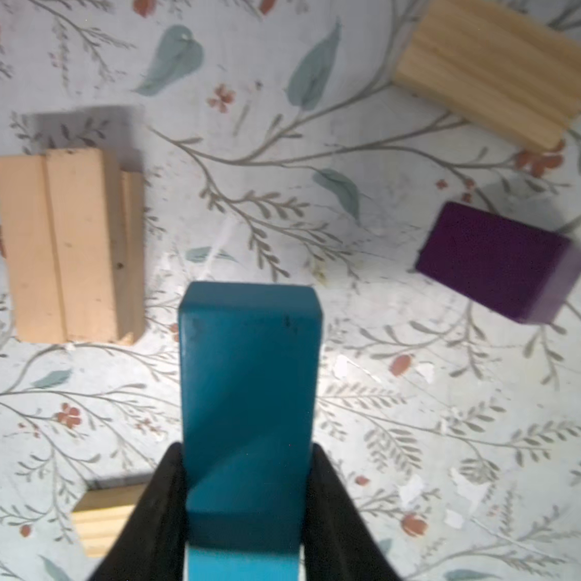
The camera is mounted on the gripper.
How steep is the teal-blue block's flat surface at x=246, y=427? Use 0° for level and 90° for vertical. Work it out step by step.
Normal (right, down, forward): (0.07, 0.33, -0.94)
Up: (-0.06, 0.27, -0.96)
Result: 8°
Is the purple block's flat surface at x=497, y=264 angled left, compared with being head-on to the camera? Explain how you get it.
Normal (right, down, forward): (-0.73, -0.03, -0.68)
Result: yes
